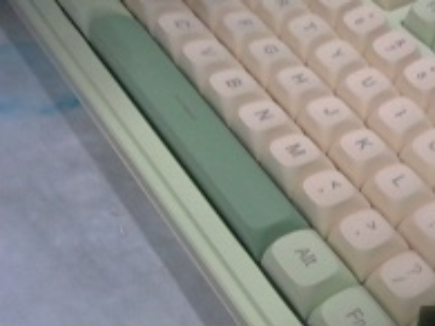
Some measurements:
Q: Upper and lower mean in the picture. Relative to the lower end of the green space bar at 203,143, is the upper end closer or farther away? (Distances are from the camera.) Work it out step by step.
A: Ends: upper 102,16; lower 282,243
Axis, lower to upper (right, down, forward): x=-0.41, y=-0.58, z=0.70
Result: farther away
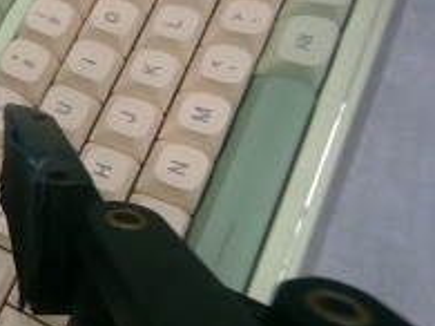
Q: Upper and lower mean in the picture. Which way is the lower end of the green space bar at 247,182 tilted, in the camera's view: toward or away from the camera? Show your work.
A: Ends: lower 208,278; upper 290,79
Axis, upper to lower (right, down, forward): x=-0.32, y=0.82, z=-0.47
Result: toward
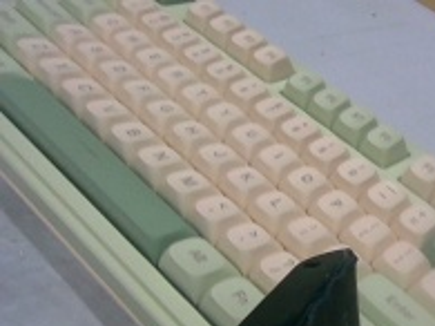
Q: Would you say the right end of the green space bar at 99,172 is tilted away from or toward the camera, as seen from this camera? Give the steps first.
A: Ends: right 175,249; left 1,76
Axis, left to right (right, down, forward): x=0.51, y=0.49, z=-0.70
Result: toward
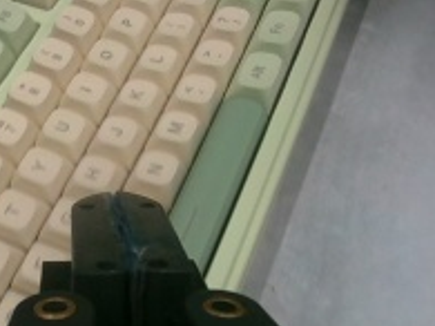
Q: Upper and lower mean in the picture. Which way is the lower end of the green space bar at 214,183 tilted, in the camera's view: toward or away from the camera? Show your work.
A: Ends: lower 183,262; upper 248,98
Axis, upper to lower (right, down, forward): x=-0.29, y=0.75, z=-0.59
Result: toward
